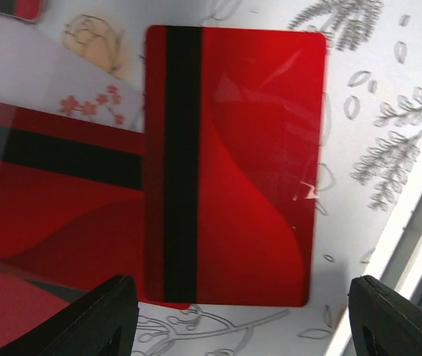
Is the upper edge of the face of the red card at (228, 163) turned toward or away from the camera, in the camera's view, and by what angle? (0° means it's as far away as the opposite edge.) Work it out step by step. Normal (right, down, forward): x=-0.09, y=0.12, z=-0.99
Result: Toward by 5 deg
